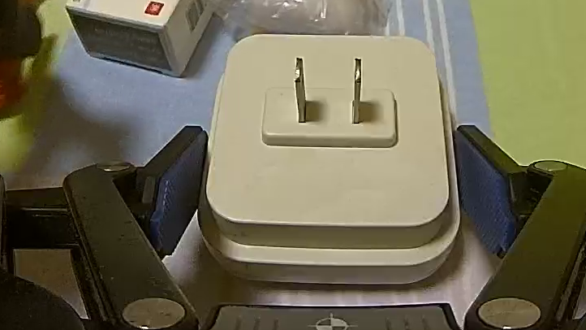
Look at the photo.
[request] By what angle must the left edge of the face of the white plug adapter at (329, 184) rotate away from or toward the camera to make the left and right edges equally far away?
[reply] turn it 3 deg toward the camera
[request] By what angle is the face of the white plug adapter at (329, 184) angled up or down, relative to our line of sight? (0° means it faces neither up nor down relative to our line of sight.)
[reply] 32 deg up
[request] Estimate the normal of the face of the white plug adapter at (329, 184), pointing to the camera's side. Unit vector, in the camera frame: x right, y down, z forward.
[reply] x=-0.08, y=-0.55, z=-0.83
